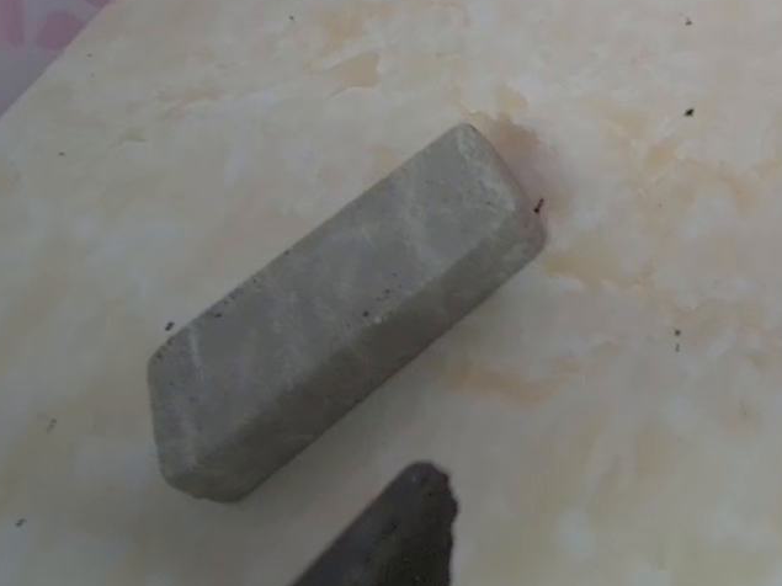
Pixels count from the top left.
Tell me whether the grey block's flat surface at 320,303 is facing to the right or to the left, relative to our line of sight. To the left.
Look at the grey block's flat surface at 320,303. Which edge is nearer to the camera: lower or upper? The lower edge.
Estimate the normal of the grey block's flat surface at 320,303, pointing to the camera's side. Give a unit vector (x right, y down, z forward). x=-0.54, y=-0.43, z=-0.72
